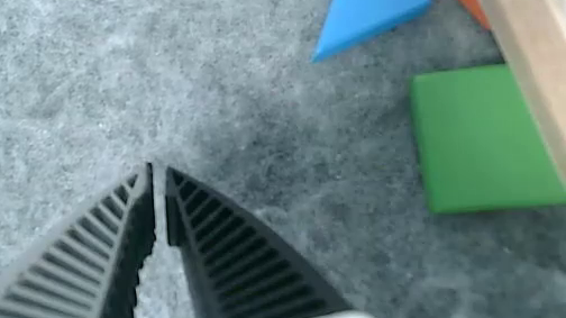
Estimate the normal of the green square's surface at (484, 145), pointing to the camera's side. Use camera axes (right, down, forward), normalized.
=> [-0.12, 0.00, -0.99]
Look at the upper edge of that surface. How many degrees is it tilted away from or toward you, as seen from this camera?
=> away by 2 deg
